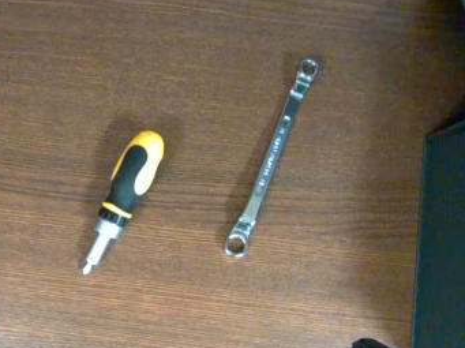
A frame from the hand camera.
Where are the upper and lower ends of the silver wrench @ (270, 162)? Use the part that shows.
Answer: (310, 59) and (232, 256)
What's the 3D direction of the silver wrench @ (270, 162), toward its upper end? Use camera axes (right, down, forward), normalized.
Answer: (0.36, -0.91, 0.23)
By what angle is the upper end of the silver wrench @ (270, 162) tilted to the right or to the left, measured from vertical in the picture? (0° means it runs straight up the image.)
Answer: right by 22°
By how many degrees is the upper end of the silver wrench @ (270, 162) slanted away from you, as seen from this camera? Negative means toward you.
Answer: 17
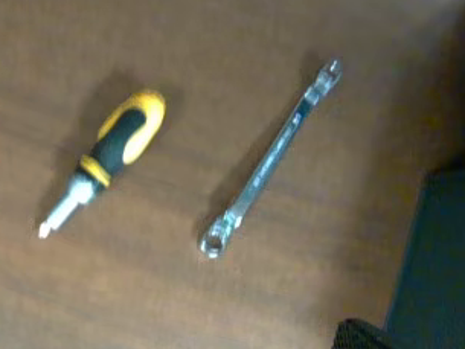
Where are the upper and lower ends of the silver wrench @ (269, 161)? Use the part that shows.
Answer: (336, 59) and (206, 255)
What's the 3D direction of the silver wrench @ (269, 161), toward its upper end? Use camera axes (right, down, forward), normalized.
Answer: (0.52, -0.80, 0.30)
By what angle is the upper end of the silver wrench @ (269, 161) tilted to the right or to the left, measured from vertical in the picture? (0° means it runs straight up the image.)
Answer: right by 34°
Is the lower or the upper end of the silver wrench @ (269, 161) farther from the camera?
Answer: upper
